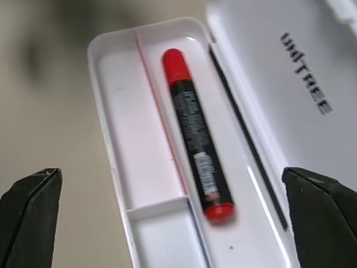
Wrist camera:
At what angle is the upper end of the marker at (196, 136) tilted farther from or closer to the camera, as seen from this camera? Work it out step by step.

Ends: upper (168, 50); lower (223, 222)
Axis, lower to upper (right, down, forward): (-0.24, -0.83, 0.50)
Result: farther by 30°

